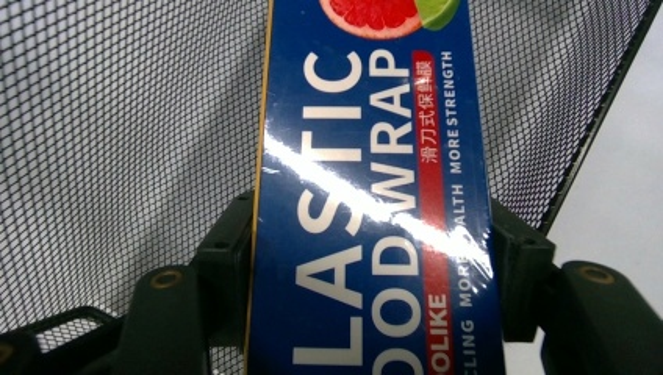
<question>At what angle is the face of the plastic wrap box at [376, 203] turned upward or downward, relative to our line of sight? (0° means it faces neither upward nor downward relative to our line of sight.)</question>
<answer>Up by 13 degrees.</answer>
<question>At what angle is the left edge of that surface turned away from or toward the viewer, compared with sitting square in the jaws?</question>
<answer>Away by 3 degrees.</answer>
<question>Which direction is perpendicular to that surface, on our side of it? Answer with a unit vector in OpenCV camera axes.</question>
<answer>x=-0.05, y=-0.27, z=-0.96</answer>
